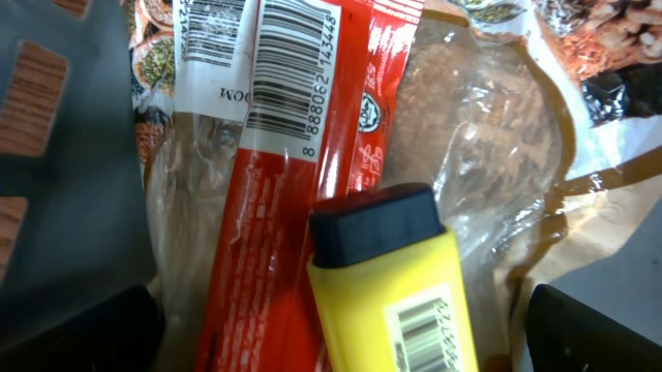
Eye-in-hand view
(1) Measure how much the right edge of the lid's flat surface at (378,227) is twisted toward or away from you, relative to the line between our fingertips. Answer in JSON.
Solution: {"direction": "away", "degrees": 10}
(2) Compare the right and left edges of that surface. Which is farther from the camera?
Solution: The right edge.
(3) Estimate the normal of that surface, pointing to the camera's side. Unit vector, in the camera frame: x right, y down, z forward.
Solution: x=0.17, y=-0.07, z=-0.98
